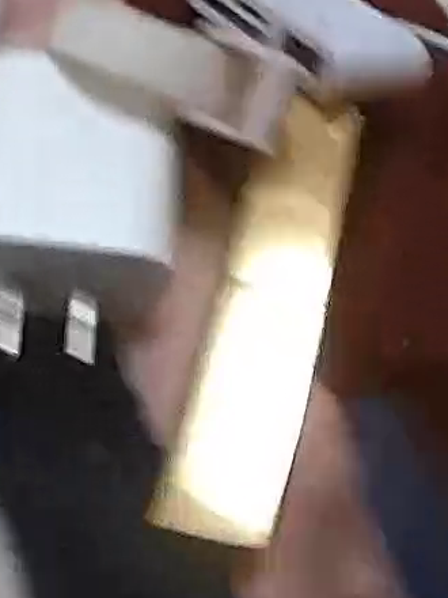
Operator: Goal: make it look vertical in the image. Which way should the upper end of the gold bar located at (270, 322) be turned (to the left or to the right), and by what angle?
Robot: Turn it left by 13 degrees
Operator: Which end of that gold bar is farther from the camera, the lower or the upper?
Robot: Upper
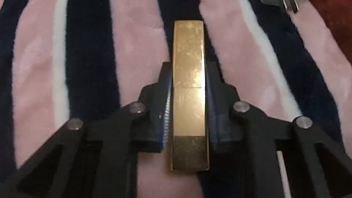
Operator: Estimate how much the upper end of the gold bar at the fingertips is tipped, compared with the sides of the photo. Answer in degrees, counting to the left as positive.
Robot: -1
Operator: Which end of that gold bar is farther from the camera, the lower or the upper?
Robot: Upper
